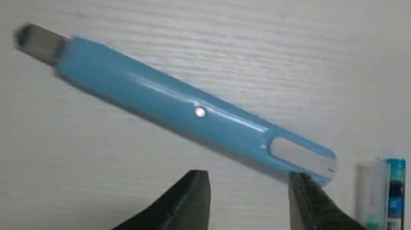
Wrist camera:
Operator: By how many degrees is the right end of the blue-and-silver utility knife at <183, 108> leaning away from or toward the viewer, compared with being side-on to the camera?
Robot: 8 degrees away from the viewer
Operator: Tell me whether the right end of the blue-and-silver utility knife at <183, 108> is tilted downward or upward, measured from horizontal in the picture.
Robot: Downward
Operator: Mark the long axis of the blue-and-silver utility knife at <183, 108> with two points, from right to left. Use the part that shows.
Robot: <333, 174> and <15, 33>
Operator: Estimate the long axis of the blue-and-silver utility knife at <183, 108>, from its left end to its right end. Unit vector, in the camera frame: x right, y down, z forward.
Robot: [0.90, 0.40, 0.17]
